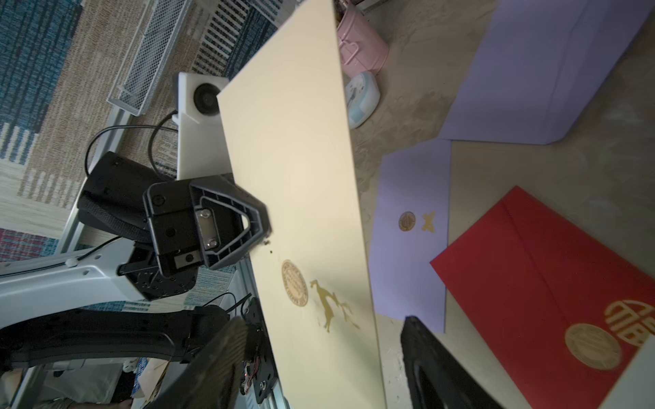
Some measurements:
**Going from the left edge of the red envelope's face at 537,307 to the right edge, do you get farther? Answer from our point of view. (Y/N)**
N

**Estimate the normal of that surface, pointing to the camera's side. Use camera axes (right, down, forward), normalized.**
x=-0.76, y=-0.33, z=-0.56

